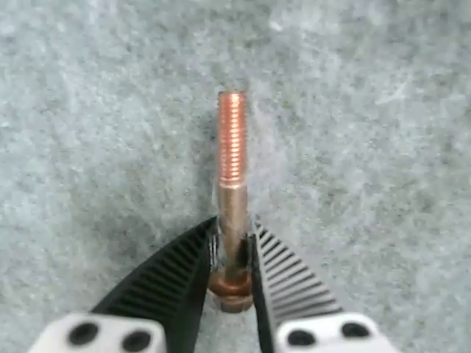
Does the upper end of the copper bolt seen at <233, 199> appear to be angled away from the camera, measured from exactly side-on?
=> no
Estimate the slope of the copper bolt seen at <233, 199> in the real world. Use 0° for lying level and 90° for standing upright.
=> 13°
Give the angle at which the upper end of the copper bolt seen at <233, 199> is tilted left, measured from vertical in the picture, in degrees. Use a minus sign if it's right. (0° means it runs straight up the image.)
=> 0
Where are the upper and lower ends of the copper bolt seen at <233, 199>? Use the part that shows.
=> <233, 91> and <233, 312>
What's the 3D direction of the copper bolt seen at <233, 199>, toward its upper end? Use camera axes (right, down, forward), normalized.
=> (0.00, -0.98, -0.20)
